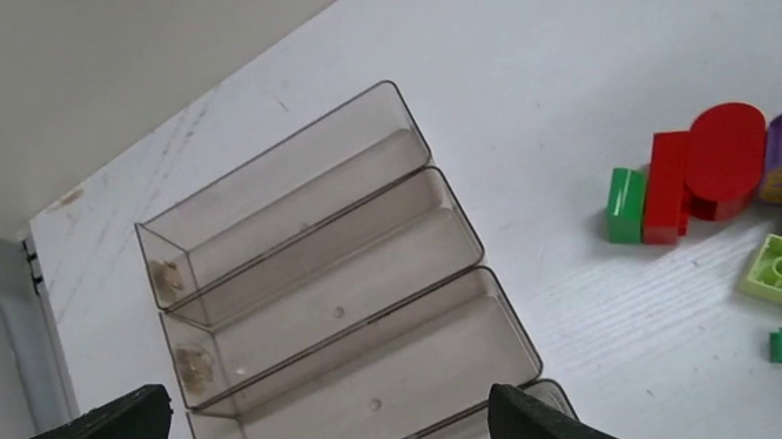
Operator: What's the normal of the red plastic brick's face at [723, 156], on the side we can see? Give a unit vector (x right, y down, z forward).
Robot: x=-0.40, y=-0.40, z=-0.83
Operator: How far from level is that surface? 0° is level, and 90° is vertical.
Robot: 9 degrees
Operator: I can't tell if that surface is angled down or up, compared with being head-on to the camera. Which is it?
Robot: up
